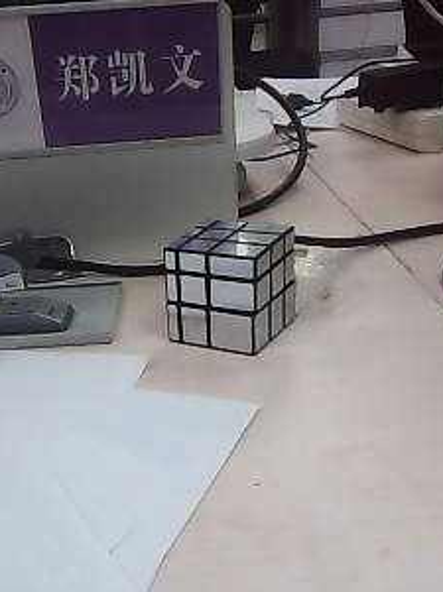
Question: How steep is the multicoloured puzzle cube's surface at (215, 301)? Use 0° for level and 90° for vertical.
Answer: 88 deg

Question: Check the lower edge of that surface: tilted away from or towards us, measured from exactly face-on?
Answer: away

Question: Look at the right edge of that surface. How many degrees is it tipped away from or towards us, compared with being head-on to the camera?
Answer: 30 deg towards

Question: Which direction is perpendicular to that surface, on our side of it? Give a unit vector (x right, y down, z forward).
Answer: [-0.46, 0.32, -0.83]

